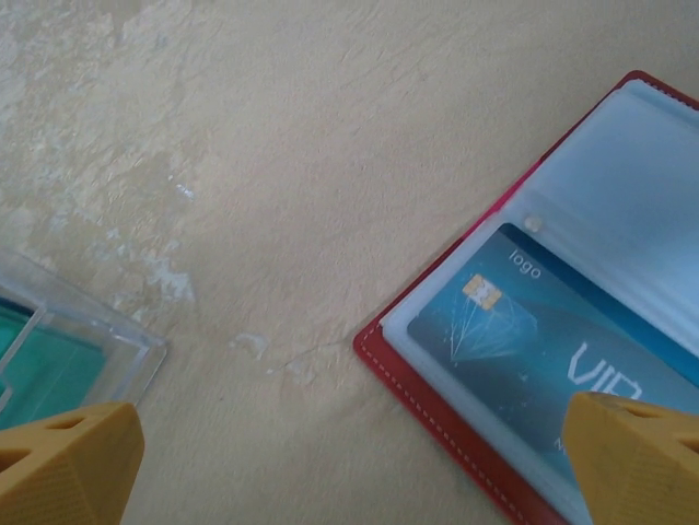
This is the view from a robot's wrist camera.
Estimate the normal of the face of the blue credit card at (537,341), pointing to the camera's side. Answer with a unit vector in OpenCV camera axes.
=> [-0.13, -0.33, -0.93]
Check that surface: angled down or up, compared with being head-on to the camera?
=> up
